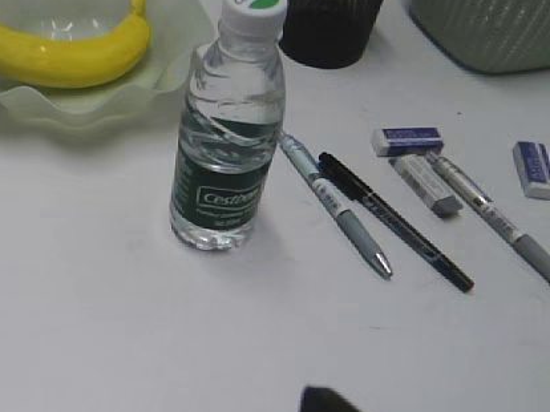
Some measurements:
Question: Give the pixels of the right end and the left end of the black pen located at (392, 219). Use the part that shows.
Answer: (470, 287) and (319, 156)

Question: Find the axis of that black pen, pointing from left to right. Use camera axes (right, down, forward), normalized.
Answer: [0.66, 0.66, -0.37]

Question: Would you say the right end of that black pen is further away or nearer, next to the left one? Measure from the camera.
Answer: nearer

